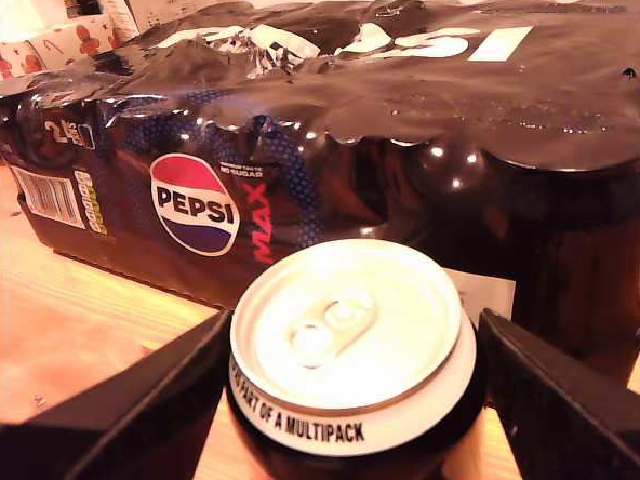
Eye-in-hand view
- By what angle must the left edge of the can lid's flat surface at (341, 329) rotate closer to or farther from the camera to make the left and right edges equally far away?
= Turn it 11° closer to the camera
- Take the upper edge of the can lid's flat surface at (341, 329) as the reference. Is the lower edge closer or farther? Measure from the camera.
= Closer
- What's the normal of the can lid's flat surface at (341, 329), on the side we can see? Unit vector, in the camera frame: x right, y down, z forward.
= x=-0.17, y=-0.79, z=-0.59
